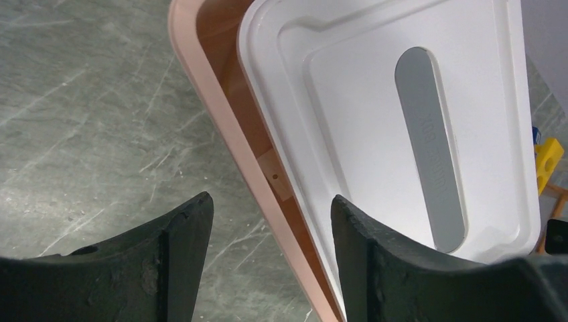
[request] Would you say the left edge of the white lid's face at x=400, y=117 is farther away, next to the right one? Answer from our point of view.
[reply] Nope.
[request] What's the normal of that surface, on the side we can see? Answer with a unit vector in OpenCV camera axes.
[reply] (0.34, 0.22, -0.91)
